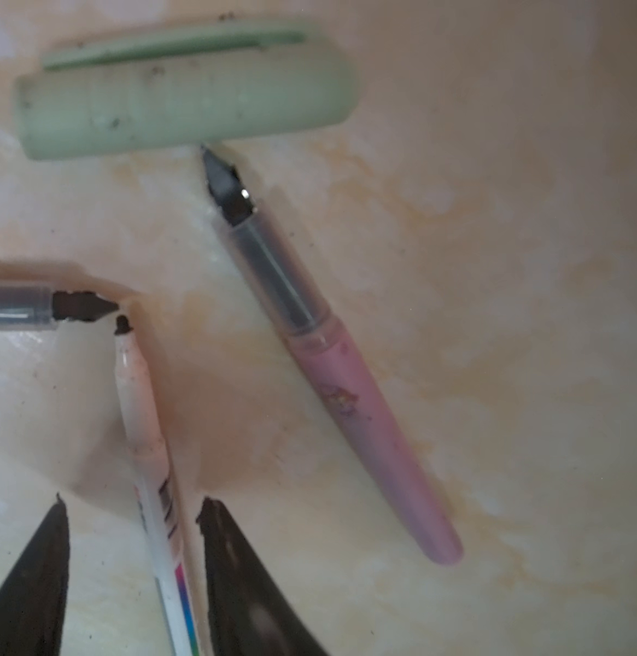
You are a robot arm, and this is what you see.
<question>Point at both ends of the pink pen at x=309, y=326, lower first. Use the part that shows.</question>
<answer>x=454, y=563 and x=200, y=150</answer>
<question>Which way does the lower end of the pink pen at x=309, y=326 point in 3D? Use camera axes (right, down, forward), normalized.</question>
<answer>(0.42, 0.73, 0.54)</answer>
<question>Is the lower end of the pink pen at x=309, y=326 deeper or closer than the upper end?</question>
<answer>Deeper</answer>
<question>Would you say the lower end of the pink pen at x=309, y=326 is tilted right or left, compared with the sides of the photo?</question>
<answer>Right</answer>
